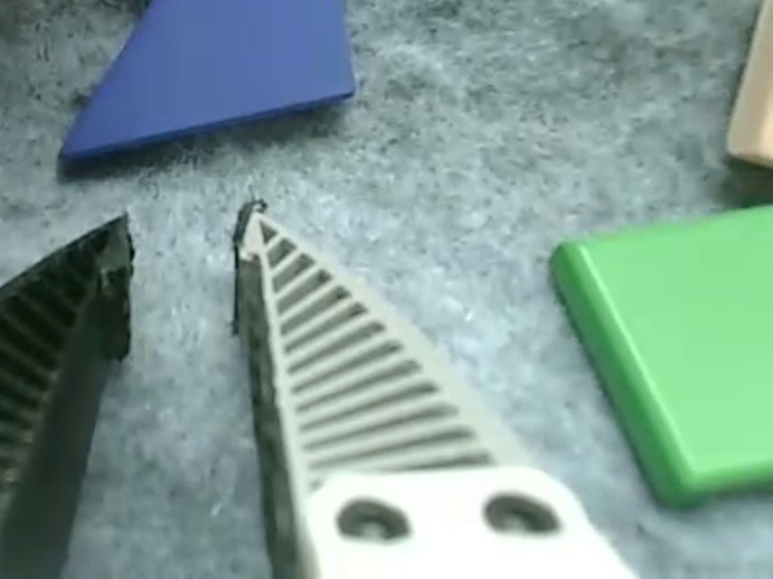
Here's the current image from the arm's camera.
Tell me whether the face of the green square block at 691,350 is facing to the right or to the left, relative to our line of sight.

to the right

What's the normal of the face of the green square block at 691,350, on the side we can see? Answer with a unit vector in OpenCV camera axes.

(0.14, -0.02, -0.99)

